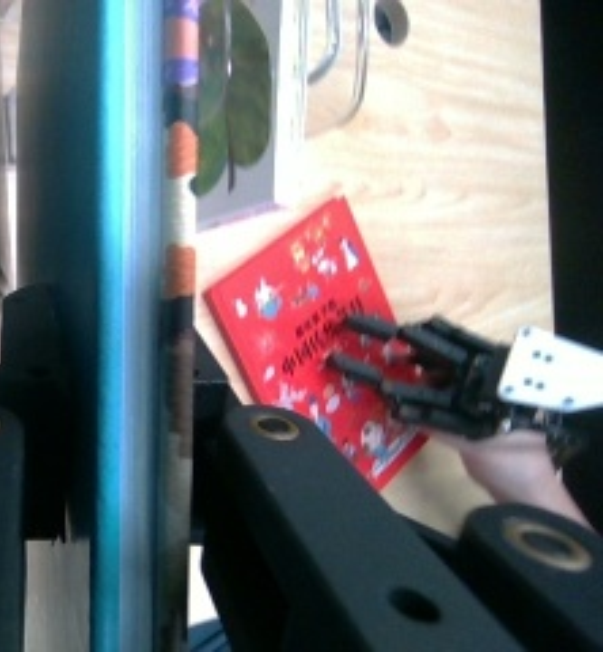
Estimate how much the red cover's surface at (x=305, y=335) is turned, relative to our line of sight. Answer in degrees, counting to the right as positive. 48
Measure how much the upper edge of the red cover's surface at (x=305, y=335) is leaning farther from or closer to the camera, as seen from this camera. 2 degrees farther from the camera
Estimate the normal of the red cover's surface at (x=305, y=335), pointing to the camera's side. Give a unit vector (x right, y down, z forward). (0.74, -0.04, -0.67)
